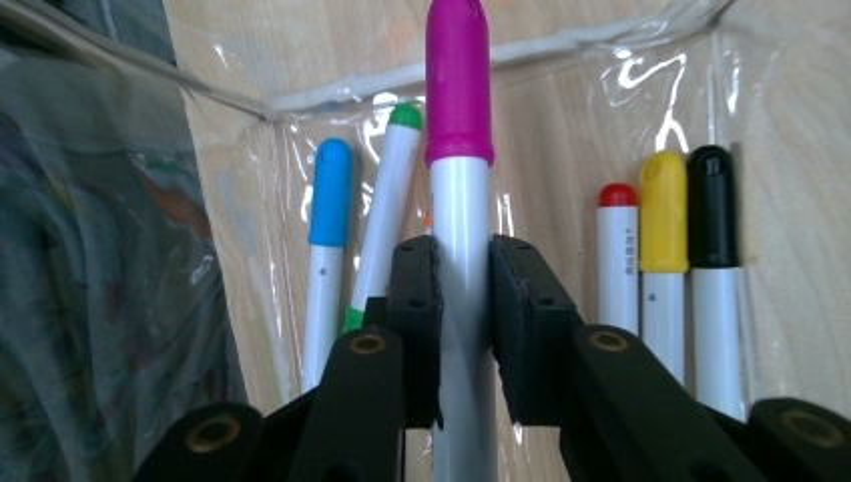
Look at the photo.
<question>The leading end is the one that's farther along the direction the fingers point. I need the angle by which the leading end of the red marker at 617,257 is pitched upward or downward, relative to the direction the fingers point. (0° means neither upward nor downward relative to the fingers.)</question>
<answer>73° up</answer>
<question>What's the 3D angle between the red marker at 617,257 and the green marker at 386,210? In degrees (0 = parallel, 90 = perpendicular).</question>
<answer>13°</answer>
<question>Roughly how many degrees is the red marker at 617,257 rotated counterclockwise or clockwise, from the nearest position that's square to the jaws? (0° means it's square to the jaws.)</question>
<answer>1° CCW</answer>
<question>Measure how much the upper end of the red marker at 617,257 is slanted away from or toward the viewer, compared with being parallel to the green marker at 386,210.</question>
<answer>3° toward</answer>
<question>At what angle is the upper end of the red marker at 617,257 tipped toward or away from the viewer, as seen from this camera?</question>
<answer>3° toward</answer>
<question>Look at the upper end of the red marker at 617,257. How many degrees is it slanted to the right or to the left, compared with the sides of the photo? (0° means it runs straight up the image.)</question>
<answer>0°</answer>
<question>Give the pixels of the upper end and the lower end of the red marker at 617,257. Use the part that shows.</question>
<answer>616,183 and 617,331</answer>
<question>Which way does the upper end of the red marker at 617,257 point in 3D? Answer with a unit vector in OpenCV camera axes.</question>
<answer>[-0.01, -1.00, -0.01]</answer>
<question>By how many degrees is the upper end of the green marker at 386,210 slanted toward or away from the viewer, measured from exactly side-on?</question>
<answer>0°</answer>
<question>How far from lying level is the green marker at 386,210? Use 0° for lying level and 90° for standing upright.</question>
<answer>1°</answer>
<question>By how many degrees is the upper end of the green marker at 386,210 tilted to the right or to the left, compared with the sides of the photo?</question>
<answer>12° right</answer>
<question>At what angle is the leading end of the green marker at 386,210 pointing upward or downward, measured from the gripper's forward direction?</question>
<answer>75° up</answer>
